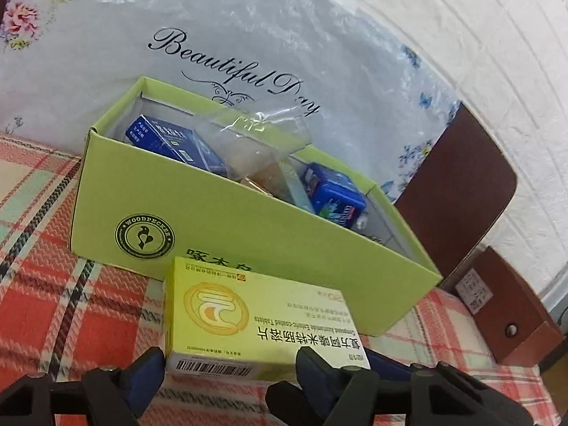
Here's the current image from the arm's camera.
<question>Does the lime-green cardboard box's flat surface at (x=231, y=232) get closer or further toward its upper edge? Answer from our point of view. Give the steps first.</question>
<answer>Normal (right, down, forward): [0.17, 0.56, -0.81]
Result: closer</answer>
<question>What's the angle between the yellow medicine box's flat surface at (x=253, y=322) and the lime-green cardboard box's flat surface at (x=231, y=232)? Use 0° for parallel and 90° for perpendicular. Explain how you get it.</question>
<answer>Normal (right, down, forward): [0.45, -0.76, -0.46]
Other normal: [0.17, 0.56, -0.81]
Result: 89 degrees</answer>
